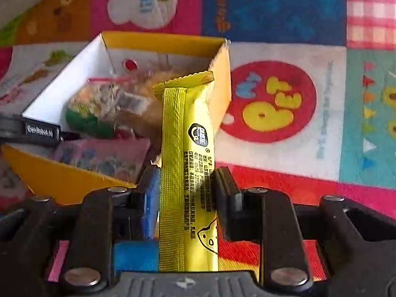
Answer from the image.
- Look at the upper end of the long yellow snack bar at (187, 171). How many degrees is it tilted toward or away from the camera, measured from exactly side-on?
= away by 10 degrees
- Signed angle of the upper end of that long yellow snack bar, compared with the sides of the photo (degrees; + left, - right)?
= 0
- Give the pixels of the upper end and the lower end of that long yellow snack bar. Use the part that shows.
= (187, 70) and (187, 271)
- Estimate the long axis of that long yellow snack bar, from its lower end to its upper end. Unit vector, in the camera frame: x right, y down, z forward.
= x=-0.01, y=-0.97, z=0.23
